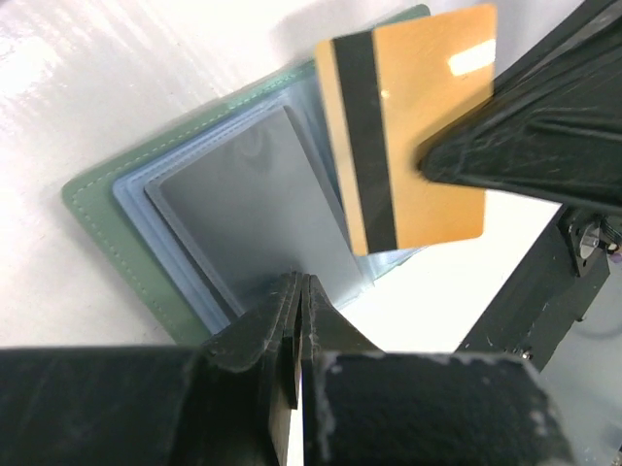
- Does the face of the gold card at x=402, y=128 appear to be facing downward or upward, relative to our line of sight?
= down
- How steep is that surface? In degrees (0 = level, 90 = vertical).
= 37°
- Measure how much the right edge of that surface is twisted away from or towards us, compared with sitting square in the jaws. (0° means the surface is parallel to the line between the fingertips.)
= towards by 1°
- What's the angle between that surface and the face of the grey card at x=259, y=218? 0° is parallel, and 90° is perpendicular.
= 37°
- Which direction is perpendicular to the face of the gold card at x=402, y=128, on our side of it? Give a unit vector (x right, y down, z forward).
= (-0.05, 0.53, -0.85)
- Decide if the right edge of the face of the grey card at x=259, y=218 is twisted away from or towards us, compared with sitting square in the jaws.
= away
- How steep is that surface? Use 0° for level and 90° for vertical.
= 1°
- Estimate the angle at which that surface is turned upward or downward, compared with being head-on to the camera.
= down by 13°
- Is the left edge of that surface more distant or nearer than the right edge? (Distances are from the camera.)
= nearer
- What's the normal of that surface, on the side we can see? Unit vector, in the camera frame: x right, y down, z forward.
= (0.51, 0.23, -0.83)
